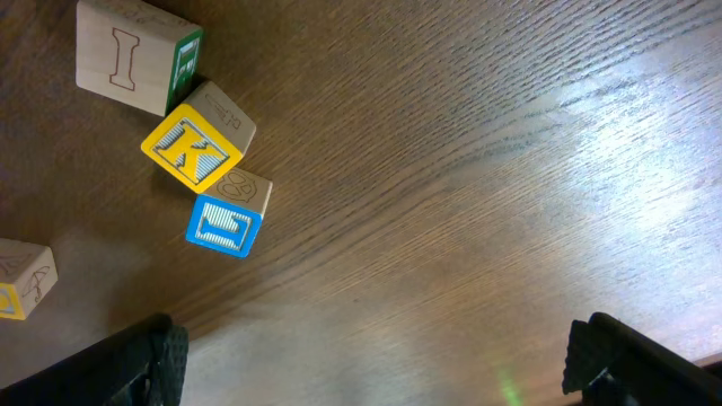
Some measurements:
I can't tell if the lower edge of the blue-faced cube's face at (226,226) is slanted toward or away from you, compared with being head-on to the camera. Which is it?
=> away
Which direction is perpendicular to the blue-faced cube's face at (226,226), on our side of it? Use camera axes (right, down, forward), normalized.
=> x=0.06, y=0.56, z=-0.83
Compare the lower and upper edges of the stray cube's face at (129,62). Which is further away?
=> lower
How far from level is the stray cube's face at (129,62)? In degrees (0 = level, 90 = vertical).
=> 0 degrees
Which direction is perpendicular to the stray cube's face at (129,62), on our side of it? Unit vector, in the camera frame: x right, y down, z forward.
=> x=0.05, y=0.58, z=-0.81
